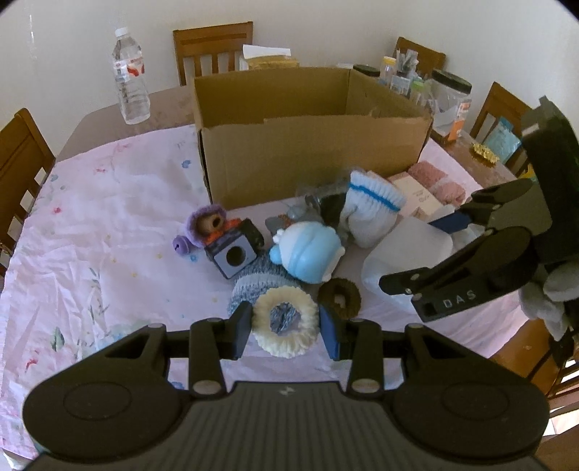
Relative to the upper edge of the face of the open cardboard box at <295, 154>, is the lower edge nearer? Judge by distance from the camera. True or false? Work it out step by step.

Normal (right, down, forward): x=0.31, y=0.75, z=-0.58
Result: False

